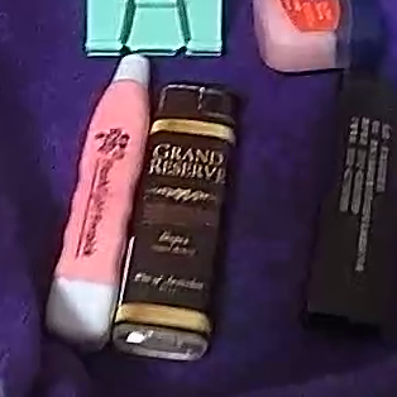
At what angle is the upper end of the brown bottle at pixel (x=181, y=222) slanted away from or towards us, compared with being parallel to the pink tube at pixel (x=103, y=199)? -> Towards by 1°.
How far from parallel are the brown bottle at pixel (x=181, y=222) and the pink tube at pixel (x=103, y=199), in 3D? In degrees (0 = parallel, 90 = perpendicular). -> 2°.
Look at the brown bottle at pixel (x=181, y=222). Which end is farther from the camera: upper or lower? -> Upper.
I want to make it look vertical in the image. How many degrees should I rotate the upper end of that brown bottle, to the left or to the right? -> Turn it left by 10°.
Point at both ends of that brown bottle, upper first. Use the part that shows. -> (x=204, y=84) and (x=157, y=360)
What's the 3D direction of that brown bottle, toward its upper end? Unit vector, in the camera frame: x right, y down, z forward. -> [0.13, -0.83, 0.54]
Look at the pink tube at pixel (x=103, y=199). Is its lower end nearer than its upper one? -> Yes.
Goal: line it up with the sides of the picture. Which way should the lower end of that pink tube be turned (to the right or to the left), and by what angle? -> Turn it right by 12°.
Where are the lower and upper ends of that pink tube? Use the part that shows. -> (x=74, y=345) and (x=133, y=54)
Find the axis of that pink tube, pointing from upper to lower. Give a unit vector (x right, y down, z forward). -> [-0.10, 0.83, -0.55]
